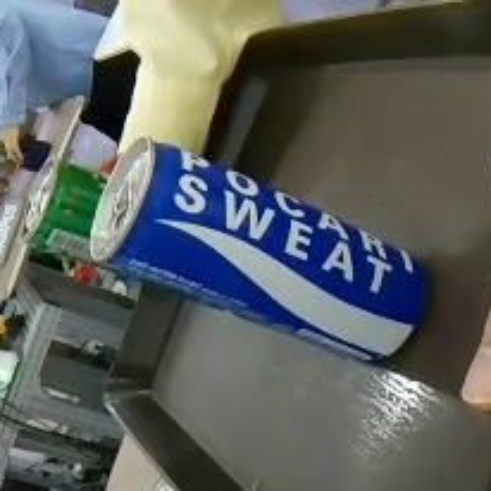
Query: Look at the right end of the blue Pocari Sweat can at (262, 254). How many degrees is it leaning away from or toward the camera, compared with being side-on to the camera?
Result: away by 22 degrees
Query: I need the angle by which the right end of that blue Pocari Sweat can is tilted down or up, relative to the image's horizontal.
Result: down by 21 degrees
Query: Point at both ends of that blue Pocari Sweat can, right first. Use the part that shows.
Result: (420, 320) and (102, 196)
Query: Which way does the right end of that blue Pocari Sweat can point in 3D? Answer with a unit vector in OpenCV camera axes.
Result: [0.87, 0.34, 0.34]
